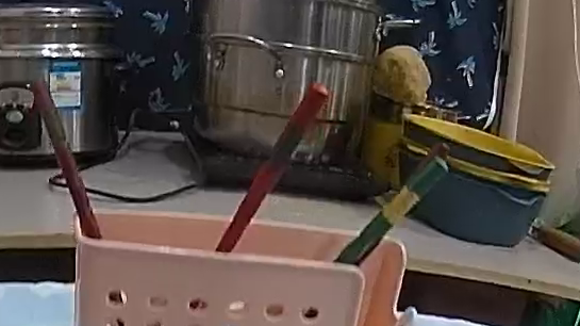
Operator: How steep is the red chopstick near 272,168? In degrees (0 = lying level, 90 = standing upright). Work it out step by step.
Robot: Ends: upper 322,84; lower 221,253
Axis, lower to upper (right, down, forward): (0.48, -0.78, -0.40)
Up: (0.16, -0.97, -0.20)
Result: 66 degrees.
